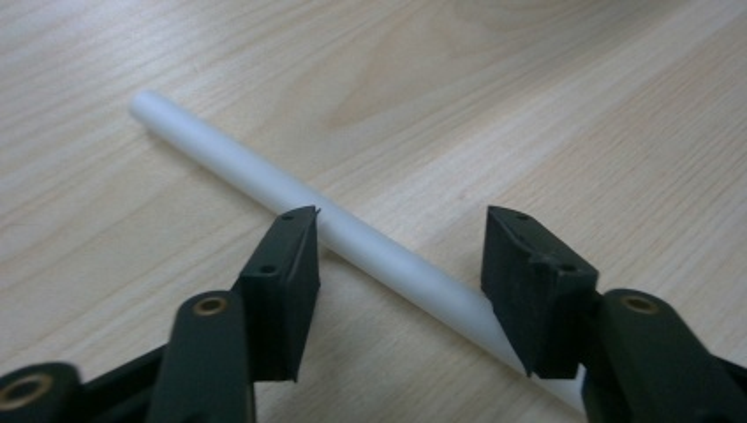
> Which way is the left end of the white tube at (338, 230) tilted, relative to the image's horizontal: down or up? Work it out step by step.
Ends: left (134, 97); right (532, 354)
Result: Up.
